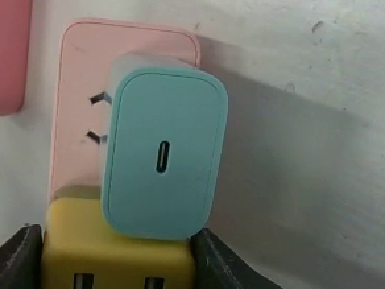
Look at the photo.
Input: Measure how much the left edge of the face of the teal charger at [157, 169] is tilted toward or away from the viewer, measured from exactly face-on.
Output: 3° toward
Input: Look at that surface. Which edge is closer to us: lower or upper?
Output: Upper
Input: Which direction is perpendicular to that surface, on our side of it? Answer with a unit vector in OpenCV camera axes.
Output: (0.12, 0.20, -0.97)
